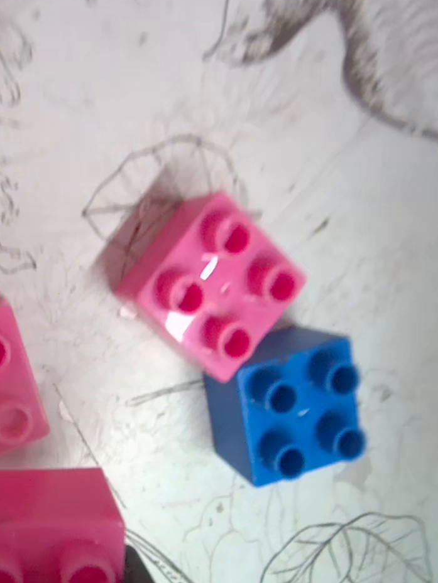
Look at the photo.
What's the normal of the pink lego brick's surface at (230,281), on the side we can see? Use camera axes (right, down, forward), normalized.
[0.47, 0.09, -0.88]
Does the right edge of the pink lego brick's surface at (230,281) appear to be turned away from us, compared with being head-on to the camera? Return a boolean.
true
